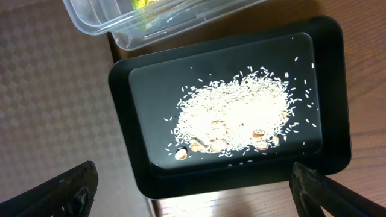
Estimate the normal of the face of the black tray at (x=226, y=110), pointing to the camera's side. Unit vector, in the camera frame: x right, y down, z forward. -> x=-0.07, y=0.18, z=-0.98
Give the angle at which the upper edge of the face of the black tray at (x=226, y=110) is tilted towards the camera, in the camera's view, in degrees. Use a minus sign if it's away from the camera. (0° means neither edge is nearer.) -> 11
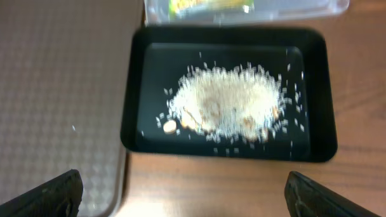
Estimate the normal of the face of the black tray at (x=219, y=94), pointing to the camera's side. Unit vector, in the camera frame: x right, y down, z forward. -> x=0.00, y=-0.24, z=-0.97
